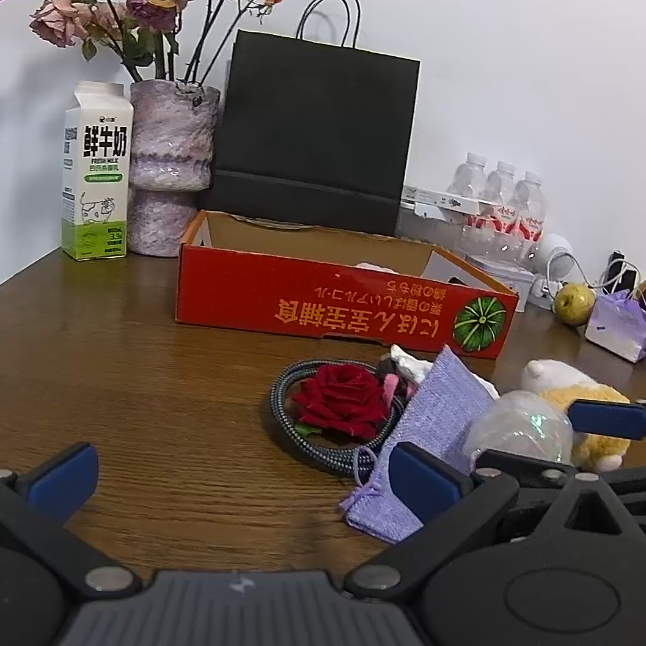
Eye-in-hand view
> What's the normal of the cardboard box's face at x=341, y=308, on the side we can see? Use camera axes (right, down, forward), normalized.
[0.16, 0.41, -0.90]
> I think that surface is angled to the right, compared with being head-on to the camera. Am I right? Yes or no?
Yes
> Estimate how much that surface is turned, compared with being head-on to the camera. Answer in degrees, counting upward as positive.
-23
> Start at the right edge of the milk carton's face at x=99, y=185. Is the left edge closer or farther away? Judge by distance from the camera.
Closer
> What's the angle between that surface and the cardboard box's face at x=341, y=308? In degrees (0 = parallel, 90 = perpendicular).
37°
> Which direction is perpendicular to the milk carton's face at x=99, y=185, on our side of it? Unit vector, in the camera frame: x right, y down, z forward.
[0.71, 0.35, -0.61]
